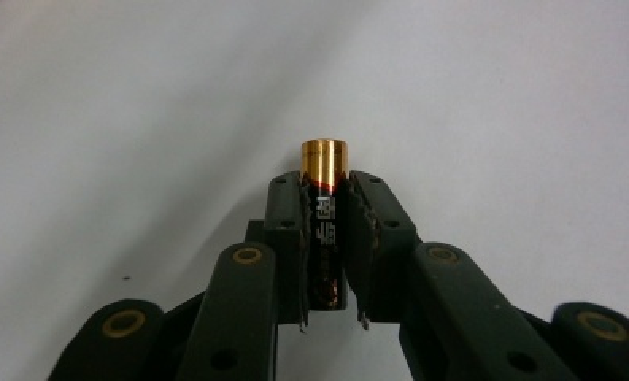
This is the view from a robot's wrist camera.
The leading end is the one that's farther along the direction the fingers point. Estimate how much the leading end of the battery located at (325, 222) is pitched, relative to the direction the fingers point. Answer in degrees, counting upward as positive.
69
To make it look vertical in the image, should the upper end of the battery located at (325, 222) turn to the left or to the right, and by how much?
turn it 1° right
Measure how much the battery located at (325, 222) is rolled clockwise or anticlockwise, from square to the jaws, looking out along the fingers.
1° anticlockwise
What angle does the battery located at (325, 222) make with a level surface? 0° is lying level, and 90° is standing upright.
6°
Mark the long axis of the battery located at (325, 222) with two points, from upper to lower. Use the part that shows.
(323, 138) and (327, 310)
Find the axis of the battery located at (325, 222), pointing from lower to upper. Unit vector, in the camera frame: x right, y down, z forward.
x=-0.02, y=-1.00, z=0.05
